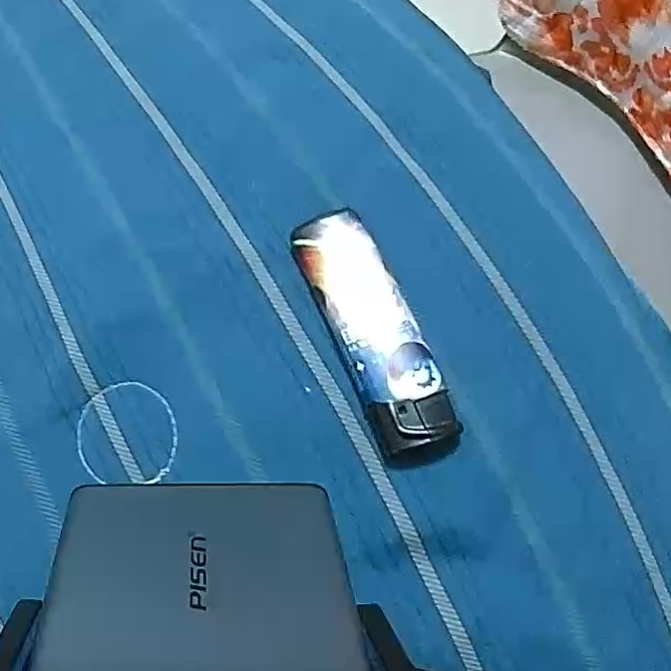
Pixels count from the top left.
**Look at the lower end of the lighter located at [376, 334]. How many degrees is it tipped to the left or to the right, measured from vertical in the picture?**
To the right by 25°

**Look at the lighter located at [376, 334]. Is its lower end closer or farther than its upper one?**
Closer

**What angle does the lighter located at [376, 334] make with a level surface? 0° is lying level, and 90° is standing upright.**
0°

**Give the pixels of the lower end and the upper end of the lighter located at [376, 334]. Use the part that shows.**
[430, 455] and [317, 216]

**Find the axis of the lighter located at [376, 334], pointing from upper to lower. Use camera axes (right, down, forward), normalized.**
(0.40, 0.87, -0.30)

